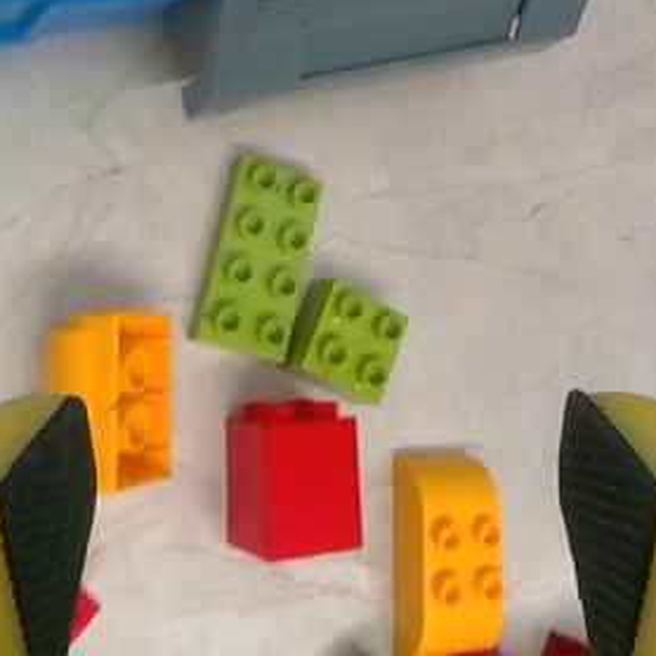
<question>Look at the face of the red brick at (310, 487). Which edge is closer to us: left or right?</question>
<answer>left</answer>
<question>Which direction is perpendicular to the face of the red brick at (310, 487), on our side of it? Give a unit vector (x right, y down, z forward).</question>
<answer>(0.45, -0.03, -0.89)</answer>
